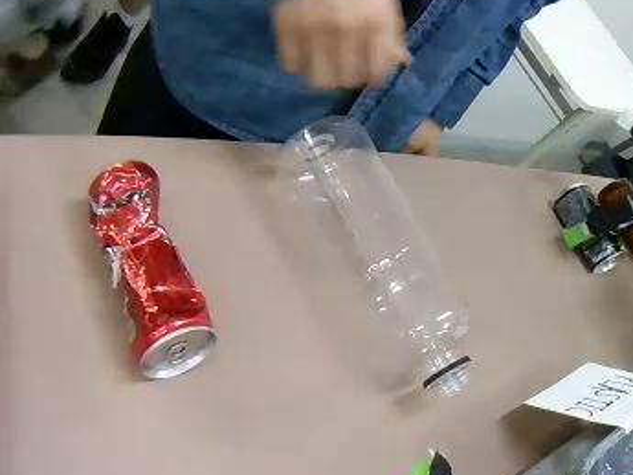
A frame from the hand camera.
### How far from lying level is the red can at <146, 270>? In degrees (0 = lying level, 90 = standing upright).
2°.

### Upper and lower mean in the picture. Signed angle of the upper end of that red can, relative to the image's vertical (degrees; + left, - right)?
22

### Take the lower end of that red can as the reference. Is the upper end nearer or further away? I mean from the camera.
Further away.

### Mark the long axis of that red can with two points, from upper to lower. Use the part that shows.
<110, 168> and <189, 368>

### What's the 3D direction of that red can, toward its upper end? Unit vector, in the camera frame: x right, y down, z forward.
(-0.45, -0.80, 0.40)

